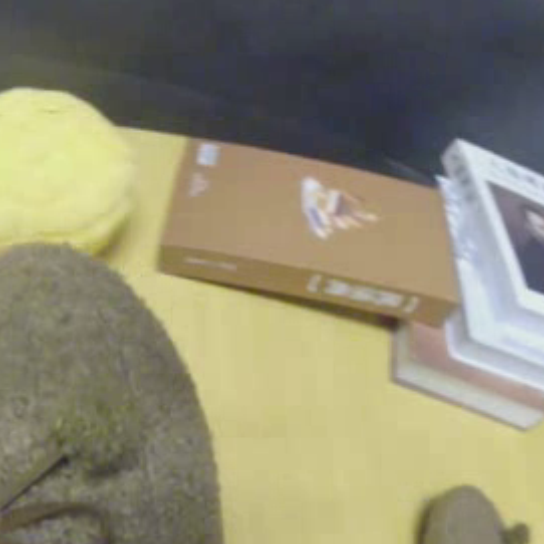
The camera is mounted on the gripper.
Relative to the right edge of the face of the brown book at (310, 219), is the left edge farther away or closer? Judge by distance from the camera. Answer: Closer
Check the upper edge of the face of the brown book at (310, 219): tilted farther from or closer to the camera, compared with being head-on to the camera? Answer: Farther from the camera
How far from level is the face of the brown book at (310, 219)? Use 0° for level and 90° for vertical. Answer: 10°
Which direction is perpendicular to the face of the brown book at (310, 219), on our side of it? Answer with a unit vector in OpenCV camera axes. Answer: x=0.23, y=-0.67, z=-0.71
